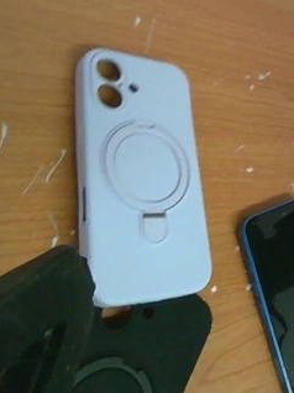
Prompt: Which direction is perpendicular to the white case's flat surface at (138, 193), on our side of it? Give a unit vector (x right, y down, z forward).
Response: (0.50, -0.27, -0.82)

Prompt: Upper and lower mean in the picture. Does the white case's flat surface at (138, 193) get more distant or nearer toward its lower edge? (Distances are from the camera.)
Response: nearer

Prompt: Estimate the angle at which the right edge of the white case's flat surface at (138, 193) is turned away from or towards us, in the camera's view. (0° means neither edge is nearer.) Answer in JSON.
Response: {"direction": "away", "degrees": 31}

